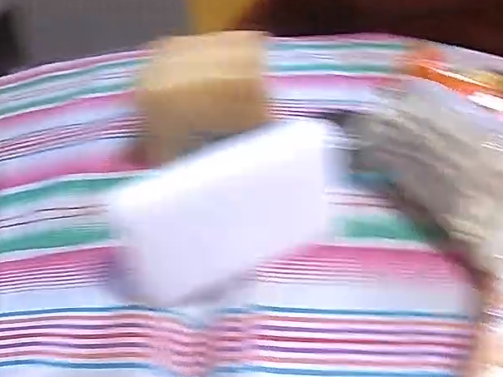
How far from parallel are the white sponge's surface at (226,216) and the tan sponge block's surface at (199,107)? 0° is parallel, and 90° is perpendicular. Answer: 13 degrees.
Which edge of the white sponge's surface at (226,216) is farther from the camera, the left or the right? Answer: Right.
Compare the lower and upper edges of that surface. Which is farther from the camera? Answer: Lower.
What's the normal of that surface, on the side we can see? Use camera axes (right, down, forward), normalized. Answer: (0.38, 0.49, -0.78)
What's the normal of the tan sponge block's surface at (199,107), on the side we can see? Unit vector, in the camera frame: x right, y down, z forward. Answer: (0.17, 0.55, -0.81)
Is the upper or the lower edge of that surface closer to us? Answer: Upper.
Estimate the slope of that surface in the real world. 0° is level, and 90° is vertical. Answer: 86 degrees.
